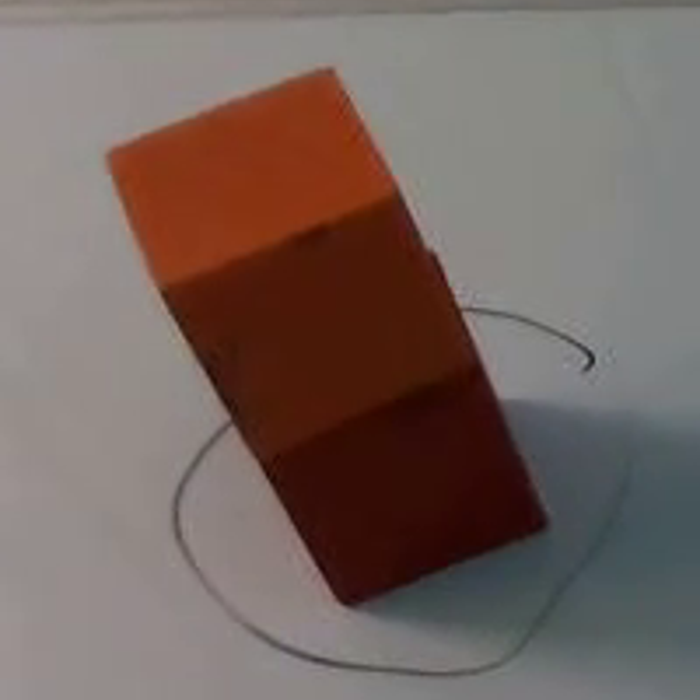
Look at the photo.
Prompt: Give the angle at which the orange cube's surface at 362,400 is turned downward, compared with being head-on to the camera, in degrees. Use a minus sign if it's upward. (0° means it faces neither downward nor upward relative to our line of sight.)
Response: 38

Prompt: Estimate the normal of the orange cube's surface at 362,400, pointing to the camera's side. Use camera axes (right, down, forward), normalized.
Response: x=0.23, y=0.58, z=-0.78

